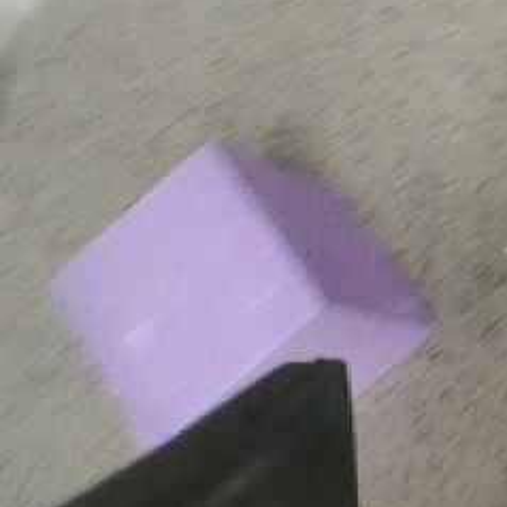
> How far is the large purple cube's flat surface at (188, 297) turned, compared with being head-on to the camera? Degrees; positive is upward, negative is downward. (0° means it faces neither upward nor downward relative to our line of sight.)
10
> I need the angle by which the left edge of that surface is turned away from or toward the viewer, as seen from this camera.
Away from the viewer by 38 degrees
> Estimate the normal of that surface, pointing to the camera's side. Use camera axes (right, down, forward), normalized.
[-0.57, -0.17, -0.81]
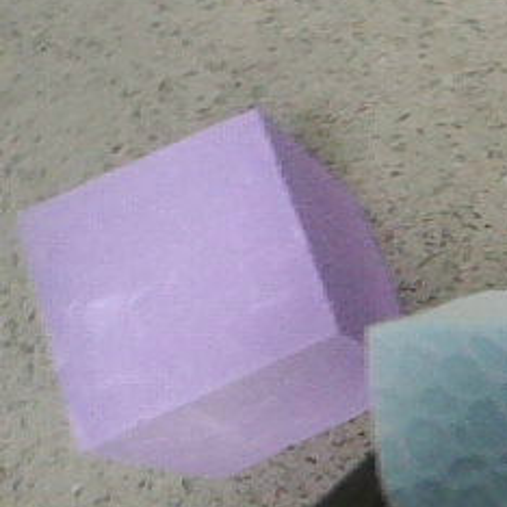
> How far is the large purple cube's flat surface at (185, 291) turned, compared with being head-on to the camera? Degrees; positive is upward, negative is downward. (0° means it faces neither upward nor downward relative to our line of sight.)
18
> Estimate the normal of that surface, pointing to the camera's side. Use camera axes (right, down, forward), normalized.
[-0.42, -0.30, -0.86]
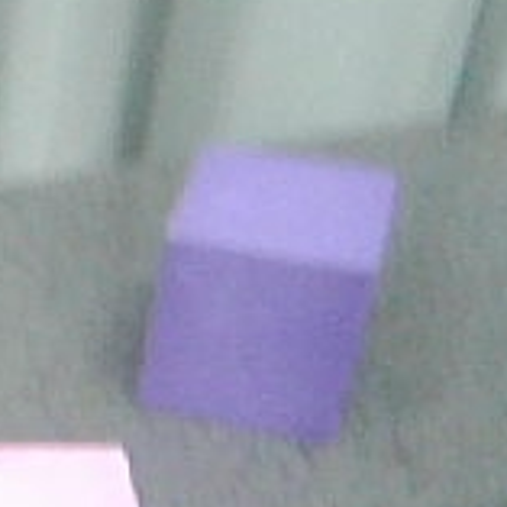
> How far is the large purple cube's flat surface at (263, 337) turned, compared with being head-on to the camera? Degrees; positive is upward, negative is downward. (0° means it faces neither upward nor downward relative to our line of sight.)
-30
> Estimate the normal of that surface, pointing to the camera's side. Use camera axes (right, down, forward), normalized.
[-0.12, 0.46, -0.88]
